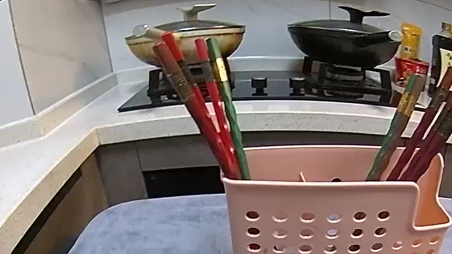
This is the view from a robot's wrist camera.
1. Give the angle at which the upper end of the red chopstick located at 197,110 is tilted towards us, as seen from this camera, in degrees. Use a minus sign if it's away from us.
13
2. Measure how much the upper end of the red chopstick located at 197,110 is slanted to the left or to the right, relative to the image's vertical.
left by 30°
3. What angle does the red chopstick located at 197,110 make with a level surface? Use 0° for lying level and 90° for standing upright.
69°
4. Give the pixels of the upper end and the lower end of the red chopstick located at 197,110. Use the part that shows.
156,43 and 235,180
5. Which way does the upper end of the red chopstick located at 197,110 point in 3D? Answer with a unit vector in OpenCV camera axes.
(-0.43, -0.85, -0.29)
